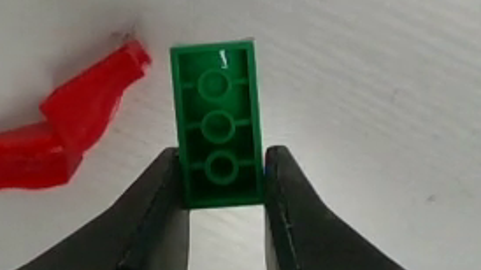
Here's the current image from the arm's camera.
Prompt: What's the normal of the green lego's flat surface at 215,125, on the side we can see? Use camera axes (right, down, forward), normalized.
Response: [0.01, 0.19, -0.98]

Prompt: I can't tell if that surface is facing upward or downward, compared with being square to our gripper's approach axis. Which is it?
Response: upward

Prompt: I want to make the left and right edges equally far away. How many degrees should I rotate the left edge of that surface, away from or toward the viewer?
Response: turn it toward the viewer by 2 degrees

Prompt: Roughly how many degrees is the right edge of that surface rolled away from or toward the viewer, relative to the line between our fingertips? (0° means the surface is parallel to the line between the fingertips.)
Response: away from the viewer by 2 degrees

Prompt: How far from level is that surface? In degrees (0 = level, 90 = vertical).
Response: 9 degrees

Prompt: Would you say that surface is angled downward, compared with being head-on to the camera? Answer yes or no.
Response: yes

